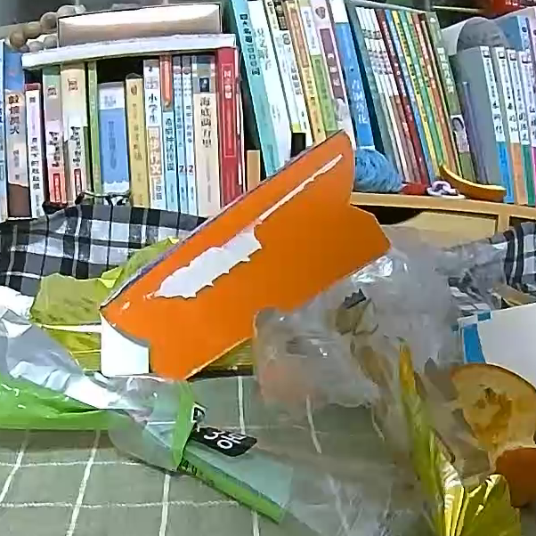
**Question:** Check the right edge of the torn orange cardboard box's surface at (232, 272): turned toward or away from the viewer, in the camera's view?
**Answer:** Toward.

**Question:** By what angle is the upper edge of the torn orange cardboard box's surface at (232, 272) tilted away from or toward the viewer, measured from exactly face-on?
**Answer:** 8° toward.

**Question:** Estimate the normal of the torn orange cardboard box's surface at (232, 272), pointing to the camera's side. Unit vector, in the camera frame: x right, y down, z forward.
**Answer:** (-0.40, 0.11, -0.91)

